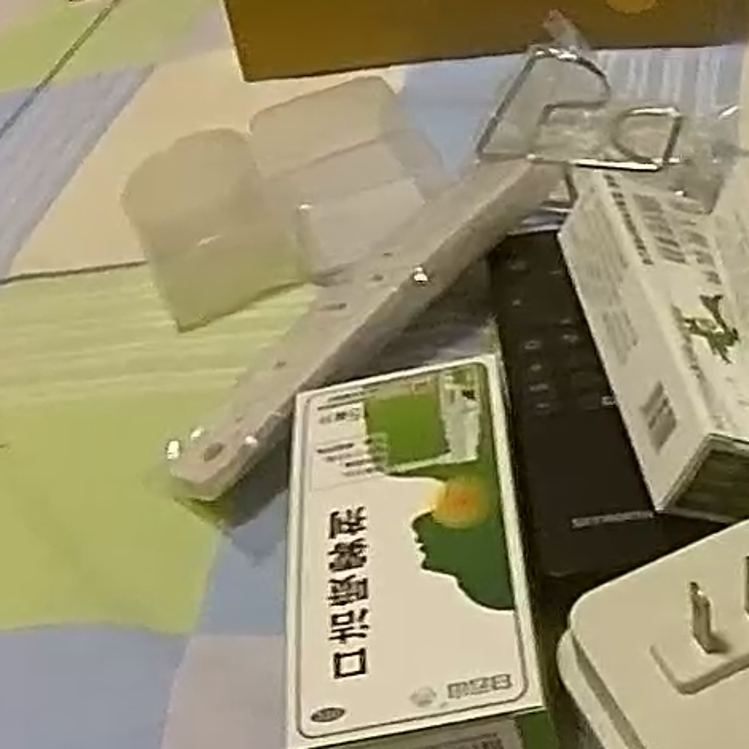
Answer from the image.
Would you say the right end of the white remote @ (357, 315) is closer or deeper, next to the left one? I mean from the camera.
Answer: deeper
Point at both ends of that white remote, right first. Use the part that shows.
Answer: (546, 151) and (178, 489)
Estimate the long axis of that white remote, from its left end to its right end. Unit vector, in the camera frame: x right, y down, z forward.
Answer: x=0.69, y=-0.65, z=0.33
